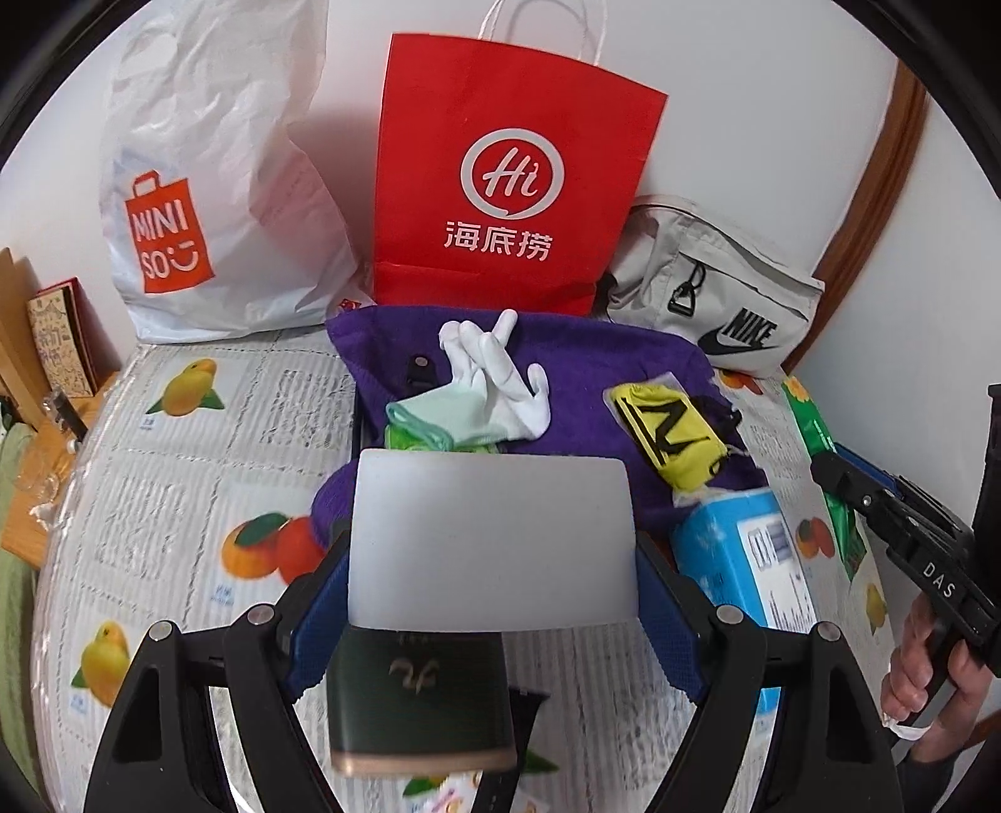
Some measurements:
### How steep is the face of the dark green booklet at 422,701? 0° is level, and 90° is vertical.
1°

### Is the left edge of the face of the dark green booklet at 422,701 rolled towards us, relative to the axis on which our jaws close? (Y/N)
Y

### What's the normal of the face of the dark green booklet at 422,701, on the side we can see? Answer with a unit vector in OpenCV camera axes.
(0.21, -0.64, -0.74)

